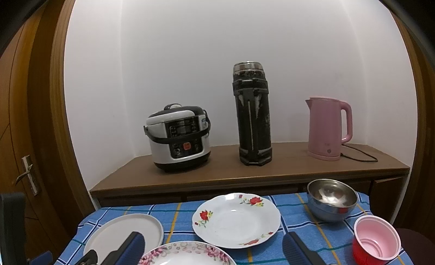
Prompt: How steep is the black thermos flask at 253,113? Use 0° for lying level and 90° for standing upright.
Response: 88°

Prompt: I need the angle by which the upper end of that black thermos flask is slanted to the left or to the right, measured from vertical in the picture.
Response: 5° left

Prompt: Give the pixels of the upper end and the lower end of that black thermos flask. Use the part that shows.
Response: 247,61 and 256,166

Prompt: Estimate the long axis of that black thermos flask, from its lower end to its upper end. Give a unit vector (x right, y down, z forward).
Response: [-0.11, -0.99, -0.13]

